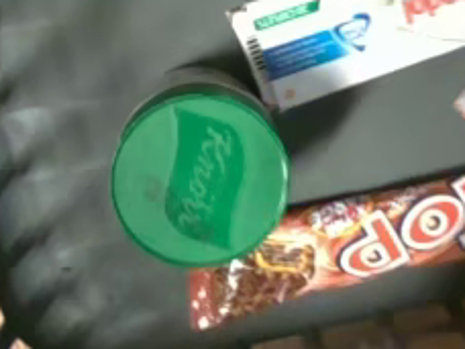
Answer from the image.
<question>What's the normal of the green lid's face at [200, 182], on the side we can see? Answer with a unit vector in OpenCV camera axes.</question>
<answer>[0.05, 0.25, -0.97]</answer>
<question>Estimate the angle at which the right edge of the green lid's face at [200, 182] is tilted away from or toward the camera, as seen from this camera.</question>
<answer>0 degrees</answer>
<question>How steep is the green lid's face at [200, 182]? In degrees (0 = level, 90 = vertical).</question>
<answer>0 degrees</answer>
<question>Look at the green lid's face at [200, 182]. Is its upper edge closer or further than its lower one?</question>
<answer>closer</answer>
